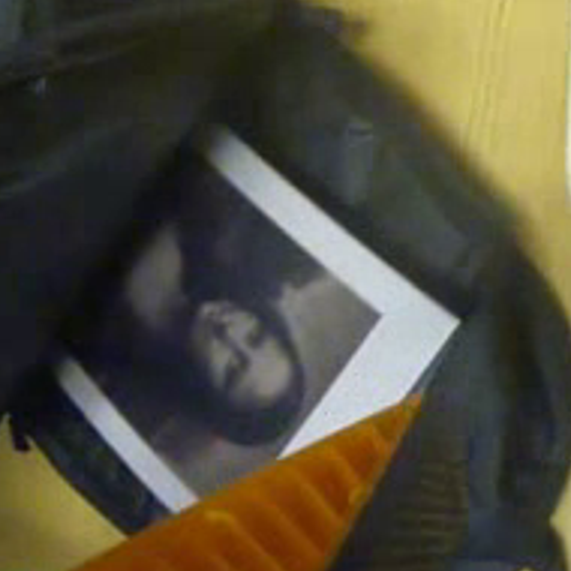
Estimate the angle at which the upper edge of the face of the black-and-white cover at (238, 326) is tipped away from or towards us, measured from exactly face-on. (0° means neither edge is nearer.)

2° away.

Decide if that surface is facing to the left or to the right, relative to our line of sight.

Left.

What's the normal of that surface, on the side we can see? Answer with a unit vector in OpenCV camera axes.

x=-0.59, y=-0.06, z=-0.81

